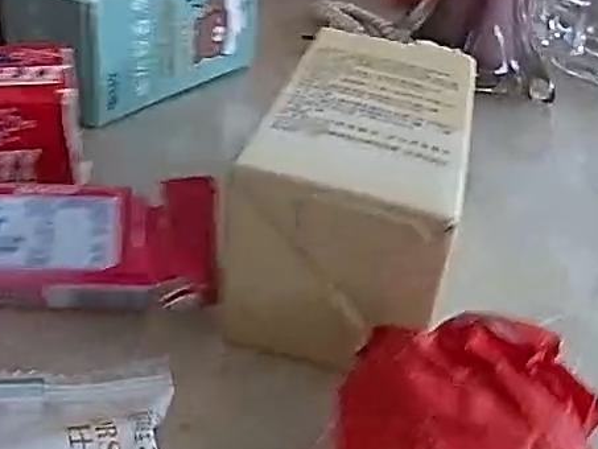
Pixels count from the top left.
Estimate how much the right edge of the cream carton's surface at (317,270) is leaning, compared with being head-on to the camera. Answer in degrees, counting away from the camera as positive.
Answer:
-12
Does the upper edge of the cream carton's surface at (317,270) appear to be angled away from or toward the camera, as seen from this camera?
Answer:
Toward.
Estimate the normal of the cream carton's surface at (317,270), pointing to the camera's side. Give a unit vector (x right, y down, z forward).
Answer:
x=-0.19, y=0.46, z=-0.87
